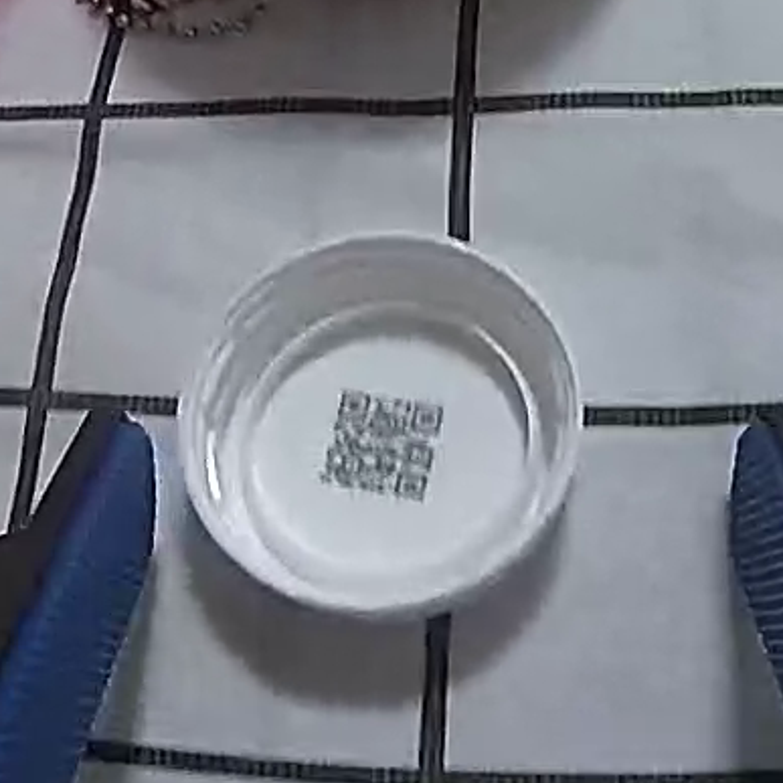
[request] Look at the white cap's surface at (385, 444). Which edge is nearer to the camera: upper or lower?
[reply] the lower edge
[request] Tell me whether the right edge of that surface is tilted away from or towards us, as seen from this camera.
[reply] towards us
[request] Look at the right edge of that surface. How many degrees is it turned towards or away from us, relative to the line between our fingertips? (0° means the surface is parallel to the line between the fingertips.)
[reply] towards us by 6°
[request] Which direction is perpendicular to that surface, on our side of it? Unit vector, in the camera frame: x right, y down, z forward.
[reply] [-0.13, -0.34, -0.93]
